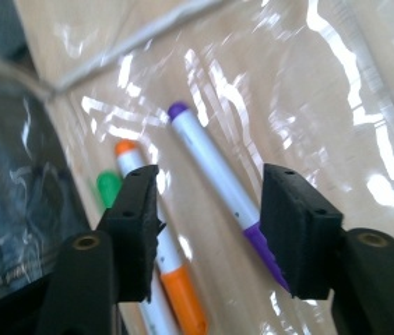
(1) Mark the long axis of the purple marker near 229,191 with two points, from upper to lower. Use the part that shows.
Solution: 175,102 and 288,289
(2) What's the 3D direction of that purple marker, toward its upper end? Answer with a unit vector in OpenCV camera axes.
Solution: x=-0.51, y=-0.86, z=0.05
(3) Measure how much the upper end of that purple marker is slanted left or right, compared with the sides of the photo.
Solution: 31 degrees left
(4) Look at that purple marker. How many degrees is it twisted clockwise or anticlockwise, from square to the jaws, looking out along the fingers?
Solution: 33 degrees anticlockwise
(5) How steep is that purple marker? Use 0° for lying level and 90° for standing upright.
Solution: 1 degree
